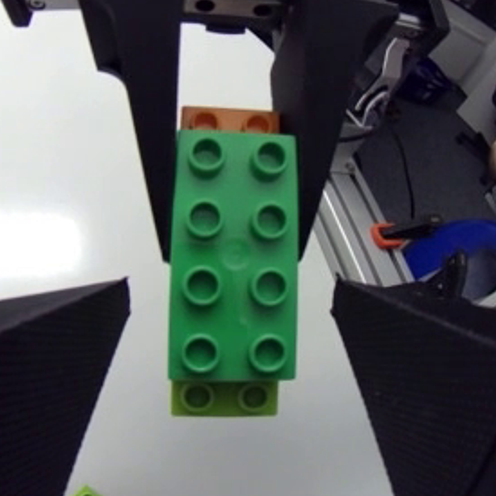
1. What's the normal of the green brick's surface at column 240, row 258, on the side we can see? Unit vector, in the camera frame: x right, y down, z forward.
x=0.09, y=-0.08, z=-0.99
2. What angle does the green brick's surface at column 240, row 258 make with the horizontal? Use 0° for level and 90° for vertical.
34 degrees
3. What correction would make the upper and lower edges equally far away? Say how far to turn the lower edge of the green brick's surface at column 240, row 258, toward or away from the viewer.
turn it away from the viewer by 3 degrees
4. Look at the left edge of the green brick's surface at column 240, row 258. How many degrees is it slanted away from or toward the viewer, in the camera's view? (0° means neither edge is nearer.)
toward by 4 degrees
